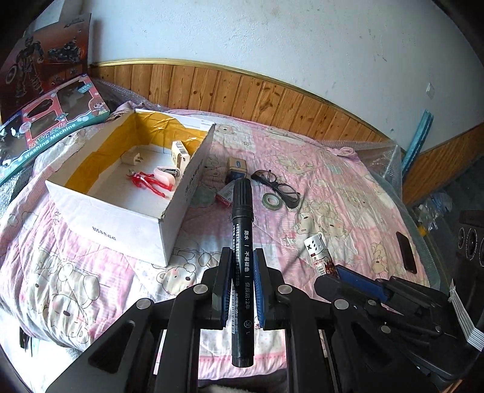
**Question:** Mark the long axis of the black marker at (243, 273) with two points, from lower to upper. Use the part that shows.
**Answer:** (243, 367) and (241, 177)

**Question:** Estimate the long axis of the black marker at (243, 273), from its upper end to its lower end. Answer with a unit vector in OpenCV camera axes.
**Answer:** x=0.01, y=0.87, z=-0.50

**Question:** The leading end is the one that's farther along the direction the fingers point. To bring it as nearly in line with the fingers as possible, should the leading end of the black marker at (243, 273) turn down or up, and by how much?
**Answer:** Turn it 47 deg down

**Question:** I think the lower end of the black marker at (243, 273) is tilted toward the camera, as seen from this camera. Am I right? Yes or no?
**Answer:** Yes

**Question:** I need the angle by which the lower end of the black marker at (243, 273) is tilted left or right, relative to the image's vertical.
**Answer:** 1 deg right

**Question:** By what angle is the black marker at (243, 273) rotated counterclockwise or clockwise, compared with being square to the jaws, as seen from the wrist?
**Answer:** 1 deg counterclockwise

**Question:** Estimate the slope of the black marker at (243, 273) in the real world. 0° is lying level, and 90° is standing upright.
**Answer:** 16 deg

